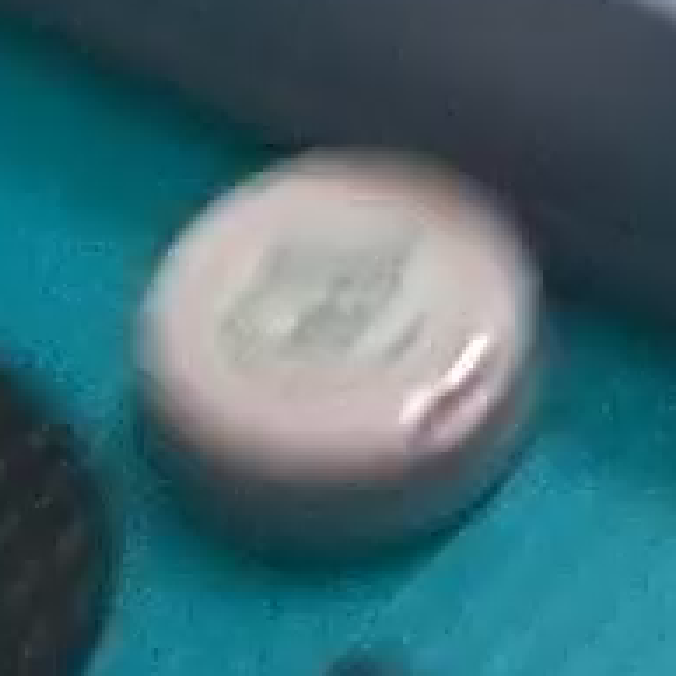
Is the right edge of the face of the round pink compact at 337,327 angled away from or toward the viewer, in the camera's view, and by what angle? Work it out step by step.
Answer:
Normal (right, down, forward): (-0.12, -0.56, -0.82)
Result: toward by 8°
